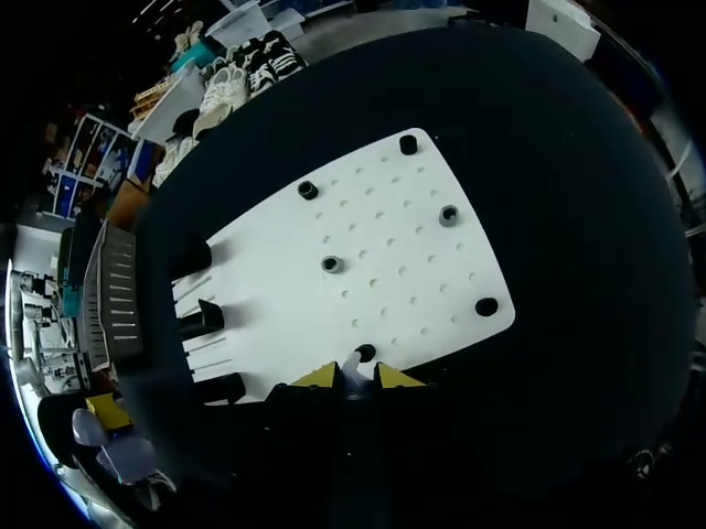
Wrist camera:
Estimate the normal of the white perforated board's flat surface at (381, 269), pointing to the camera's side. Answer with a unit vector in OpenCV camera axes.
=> x=-0.28, y=-0.13, z=-0.95
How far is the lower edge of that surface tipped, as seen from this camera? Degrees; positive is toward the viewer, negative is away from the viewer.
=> 6
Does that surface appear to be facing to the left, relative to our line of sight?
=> yes
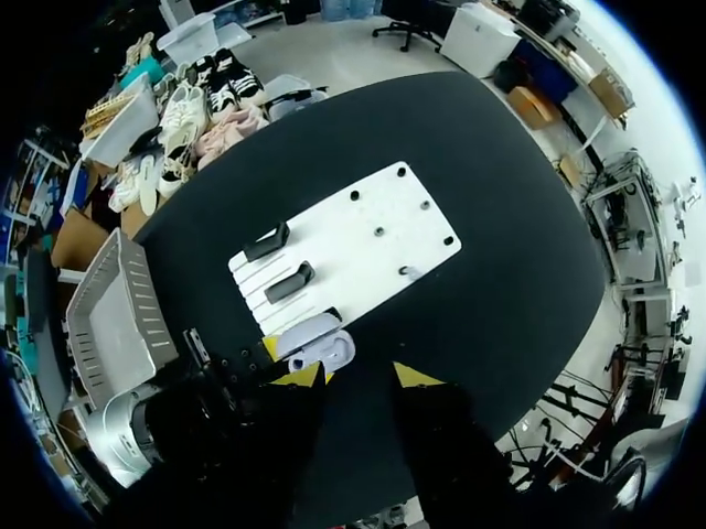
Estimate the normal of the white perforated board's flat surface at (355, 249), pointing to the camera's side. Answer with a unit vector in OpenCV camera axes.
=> x=0.04, y=-0.14, z=-0.99
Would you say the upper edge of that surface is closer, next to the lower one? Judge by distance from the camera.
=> no
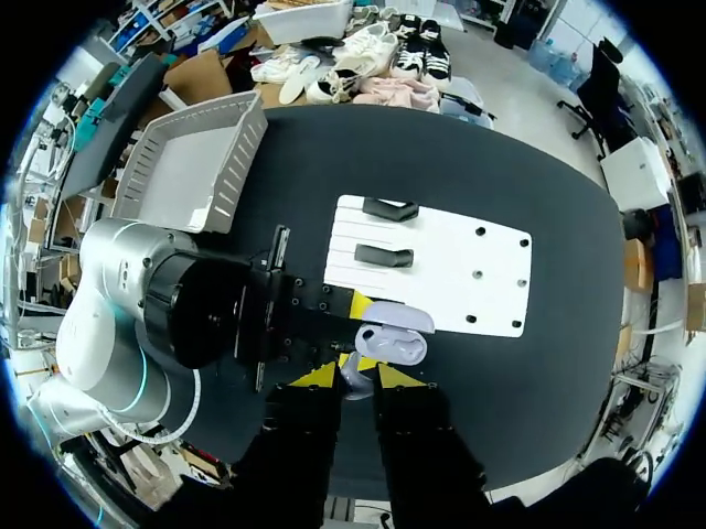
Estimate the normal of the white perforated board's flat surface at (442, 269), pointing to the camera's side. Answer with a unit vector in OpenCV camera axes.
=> x=-0.08, y=-0.11, z=-0.99
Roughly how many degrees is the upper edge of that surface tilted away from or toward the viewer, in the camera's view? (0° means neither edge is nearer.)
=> away from the viewer by 5°
